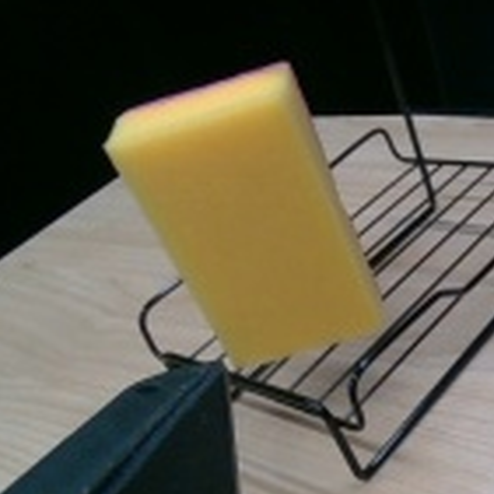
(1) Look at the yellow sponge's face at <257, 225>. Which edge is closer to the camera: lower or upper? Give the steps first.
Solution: Normal (right, down, forward): [-0.15, 0.49, -0.86]
Result: the upper edge
